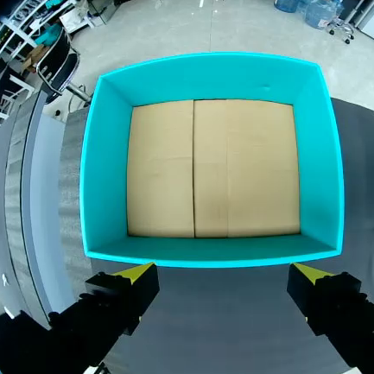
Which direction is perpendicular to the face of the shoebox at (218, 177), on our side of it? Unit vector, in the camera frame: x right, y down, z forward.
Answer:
[-0.18, -0.06, -0.98]
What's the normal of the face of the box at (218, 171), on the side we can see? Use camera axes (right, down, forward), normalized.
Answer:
[-0.18, -0.06, -0.98]
